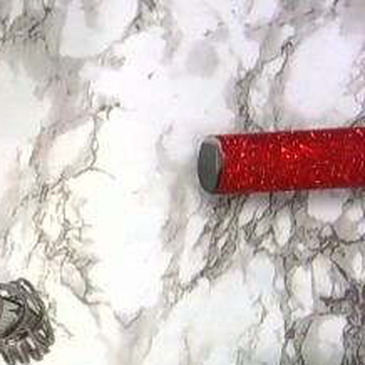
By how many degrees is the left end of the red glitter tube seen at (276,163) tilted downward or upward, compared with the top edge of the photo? 3° down
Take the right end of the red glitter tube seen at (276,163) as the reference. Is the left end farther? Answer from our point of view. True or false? false
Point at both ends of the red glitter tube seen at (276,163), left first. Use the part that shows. (198,167) and (364,158)
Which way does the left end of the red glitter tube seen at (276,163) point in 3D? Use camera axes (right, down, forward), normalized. (-0.93, 0.04, -0.37)
